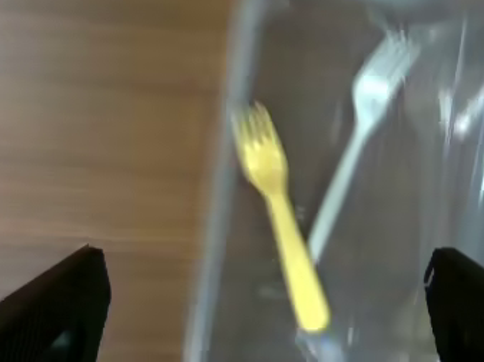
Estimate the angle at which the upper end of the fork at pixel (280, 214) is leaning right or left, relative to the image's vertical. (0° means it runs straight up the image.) Left by 17°.
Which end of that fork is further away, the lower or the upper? Lower.
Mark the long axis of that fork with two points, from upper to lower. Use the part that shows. (247, 107) and (317, 331)
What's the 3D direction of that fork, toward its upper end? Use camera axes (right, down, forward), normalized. (-0.30, -0.93, -0.21)
